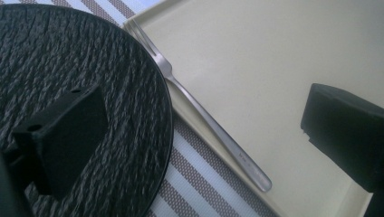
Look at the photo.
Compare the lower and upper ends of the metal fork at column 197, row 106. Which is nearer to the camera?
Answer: lower
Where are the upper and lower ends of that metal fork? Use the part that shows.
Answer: column 127, row 22 and column 268, row 190
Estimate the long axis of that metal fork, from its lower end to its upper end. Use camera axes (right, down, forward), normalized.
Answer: (-0.63, -0.76, 0.19)
